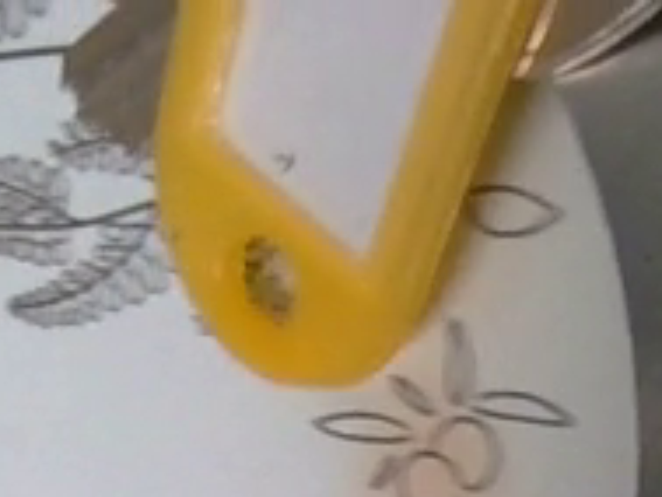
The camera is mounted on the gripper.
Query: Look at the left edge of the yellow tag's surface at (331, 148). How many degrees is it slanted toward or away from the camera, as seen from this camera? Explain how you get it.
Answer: Normal (right, down, forward): [-0.57, 0.04, -0.82]
Result: 35° away from the camera.
